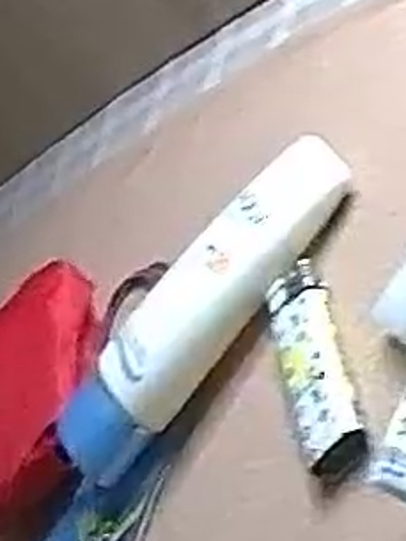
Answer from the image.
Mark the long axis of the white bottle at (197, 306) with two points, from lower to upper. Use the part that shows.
(71, 467) and (335, 154)
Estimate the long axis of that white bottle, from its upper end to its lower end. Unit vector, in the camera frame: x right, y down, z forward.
x=-0.68, y=0.73, z=0.13
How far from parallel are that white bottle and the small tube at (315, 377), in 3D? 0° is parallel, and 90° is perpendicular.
73°
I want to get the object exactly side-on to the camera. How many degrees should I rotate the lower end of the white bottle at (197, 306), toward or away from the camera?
Turn it 9° toward the camera
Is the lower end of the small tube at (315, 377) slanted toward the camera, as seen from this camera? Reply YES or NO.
YES
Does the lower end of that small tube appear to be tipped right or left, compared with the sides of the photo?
Right
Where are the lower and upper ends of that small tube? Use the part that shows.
(346, 483) and (287, 270)
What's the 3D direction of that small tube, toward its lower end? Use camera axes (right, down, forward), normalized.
x=0.12, y=0.64, z=-0.76
